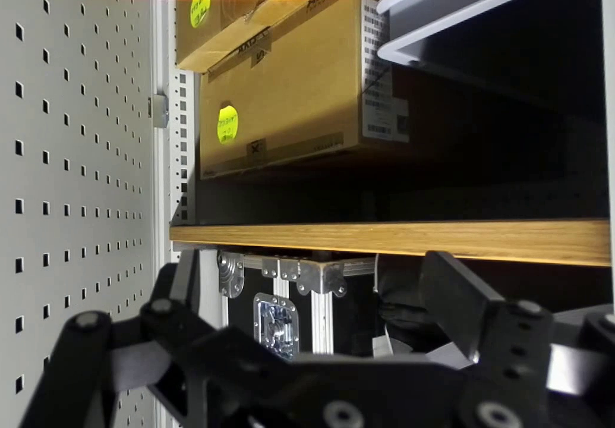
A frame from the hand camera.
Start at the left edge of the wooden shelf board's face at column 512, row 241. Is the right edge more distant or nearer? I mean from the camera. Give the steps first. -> Normal (right, down, forward): [-0.77, -0.05, -0.64]
Result: nearer
